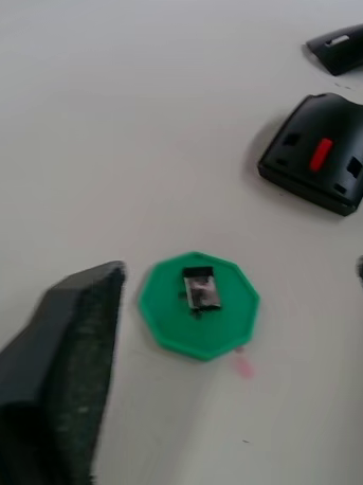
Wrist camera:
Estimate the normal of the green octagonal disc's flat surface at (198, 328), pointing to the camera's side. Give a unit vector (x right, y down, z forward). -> x=0.09, y=-0.64, z=-0.77
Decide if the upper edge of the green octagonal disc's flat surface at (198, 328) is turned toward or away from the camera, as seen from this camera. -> Away.
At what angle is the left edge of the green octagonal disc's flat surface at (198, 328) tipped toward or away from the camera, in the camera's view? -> Toward by 8°.
